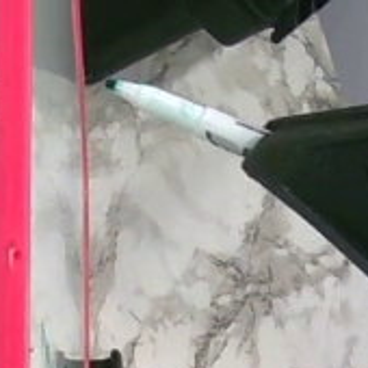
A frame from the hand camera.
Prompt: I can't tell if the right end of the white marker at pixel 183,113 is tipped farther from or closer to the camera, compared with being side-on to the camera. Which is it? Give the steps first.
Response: Ends: right 260,145; left 106,82
Axis, left to right (right, down, forward): x=0.91, y=0.38, z=-0.14
Result: Closer to the camera

